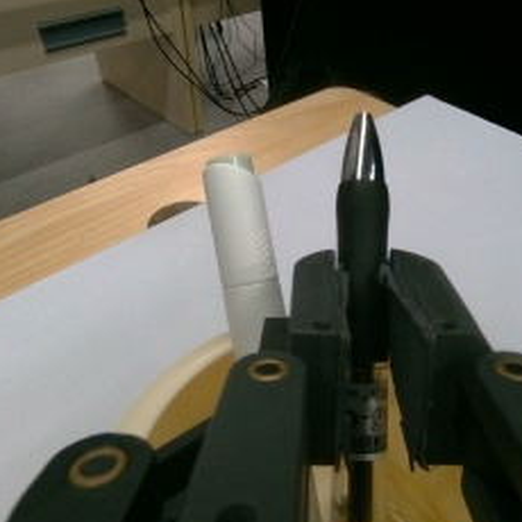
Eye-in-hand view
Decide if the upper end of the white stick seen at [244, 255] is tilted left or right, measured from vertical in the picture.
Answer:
Left.
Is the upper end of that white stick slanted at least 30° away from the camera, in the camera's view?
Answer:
No.
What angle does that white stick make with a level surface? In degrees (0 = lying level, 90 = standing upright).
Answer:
35°.
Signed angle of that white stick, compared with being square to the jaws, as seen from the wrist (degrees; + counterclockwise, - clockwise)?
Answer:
11
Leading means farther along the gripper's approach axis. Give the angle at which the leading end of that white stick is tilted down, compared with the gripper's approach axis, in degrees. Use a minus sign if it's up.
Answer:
-61
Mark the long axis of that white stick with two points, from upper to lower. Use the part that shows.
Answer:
[229, 155] and [260, 354]
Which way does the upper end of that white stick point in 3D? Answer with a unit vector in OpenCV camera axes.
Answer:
x=-0.15, y=-0.96, z=0.22
